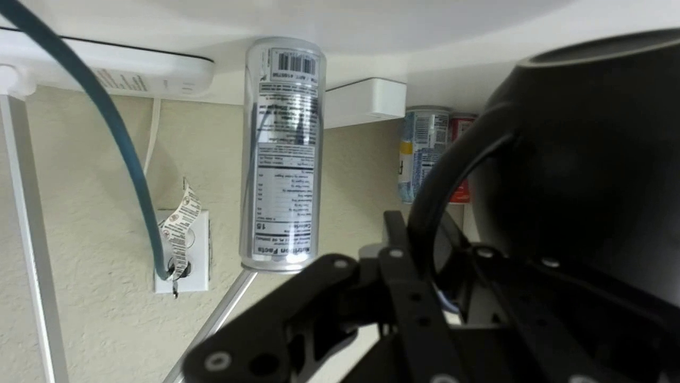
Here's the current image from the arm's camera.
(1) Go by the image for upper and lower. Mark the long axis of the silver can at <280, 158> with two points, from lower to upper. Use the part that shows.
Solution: <280, 272> and <281, 37>
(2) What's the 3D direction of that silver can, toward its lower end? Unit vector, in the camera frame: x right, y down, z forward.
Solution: [-0.01, 1.00, 0.04]
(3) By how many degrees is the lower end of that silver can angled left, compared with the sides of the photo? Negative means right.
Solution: 0
